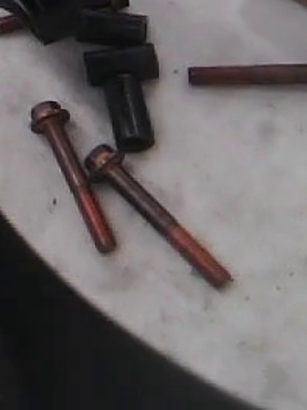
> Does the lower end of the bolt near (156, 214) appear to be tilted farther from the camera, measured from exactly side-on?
No.
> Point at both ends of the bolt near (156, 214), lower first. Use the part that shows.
(226, 284) and (93, 151)
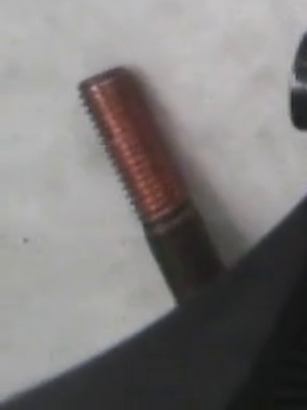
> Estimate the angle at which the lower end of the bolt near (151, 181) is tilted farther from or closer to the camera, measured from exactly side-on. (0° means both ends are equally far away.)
3° farther.
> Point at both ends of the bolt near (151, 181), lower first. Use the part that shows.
(200, 291) and (102, 73)
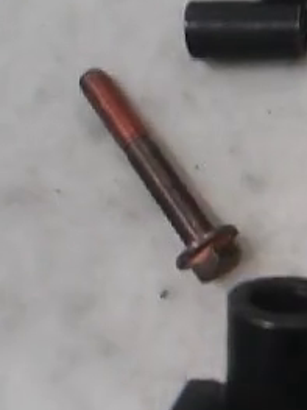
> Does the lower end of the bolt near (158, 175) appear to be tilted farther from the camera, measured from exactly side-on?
No.
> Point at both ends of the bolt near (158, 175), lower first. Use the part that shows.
(224, 273) and (88, 71)
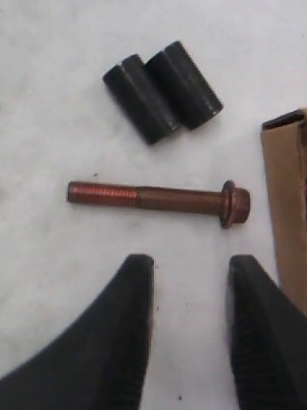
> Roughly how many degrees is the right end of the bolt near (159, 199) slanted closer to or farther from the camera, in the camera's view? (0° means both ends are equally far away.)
8° farther.
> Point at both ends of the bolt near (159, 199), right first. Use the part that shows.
(249, 207) and (67, 191)
